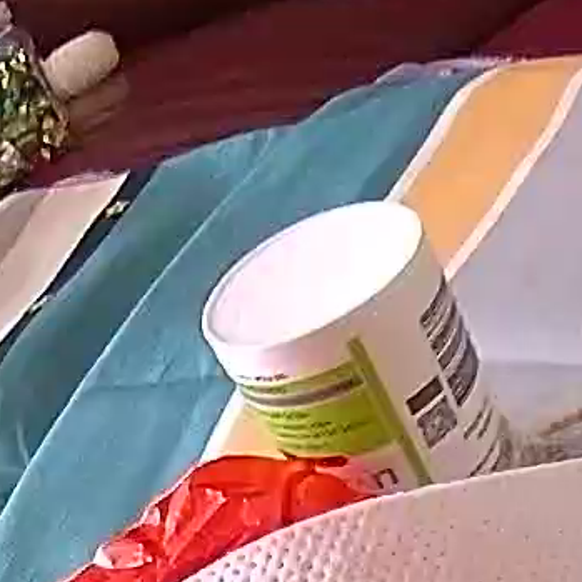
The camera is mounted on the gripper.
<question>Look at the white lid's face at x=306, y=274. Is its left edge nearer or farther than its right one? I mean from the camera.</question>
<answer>Farther.</answer>
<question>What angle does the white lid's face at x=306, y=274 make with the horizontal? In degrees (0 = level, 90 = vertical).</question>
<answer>1 degree.</answer>
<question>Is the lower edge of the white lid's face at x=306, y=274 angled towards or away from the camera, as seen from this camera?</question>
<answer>Towards.</answer>
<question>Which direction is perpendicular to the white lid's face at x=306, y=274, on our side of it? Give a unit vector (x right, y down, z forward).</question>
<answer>x=-0.43, y=-0.75, z=-0.50</answer>
